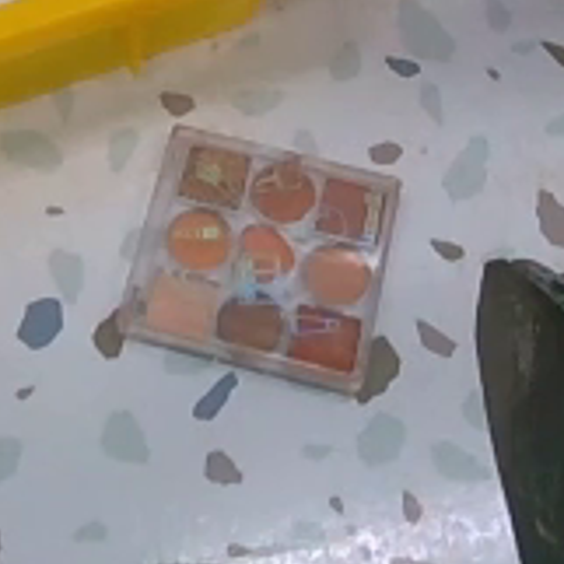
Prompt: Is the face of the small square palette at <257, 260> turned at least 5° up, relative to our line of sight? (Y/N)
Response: Y

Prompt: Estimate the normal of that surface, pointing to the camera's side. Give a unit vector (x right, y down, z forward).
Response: (0.09, -0.32, -0.94)

